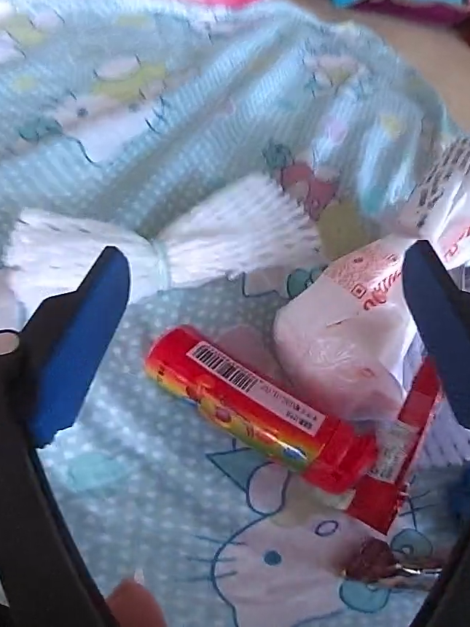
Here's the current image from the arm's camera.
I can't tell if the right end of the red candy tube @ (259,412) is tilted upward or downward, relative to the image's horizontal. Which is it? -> down
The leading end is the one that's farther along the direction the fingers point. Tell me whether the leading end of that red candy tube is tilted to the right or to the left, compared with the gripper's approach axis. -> left
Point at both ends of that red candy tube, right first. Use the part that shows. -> (367,474) and (157,340)
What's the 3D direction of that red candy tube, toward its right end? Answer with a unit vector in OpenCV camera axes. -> (0.81, 0.54, -0.25)
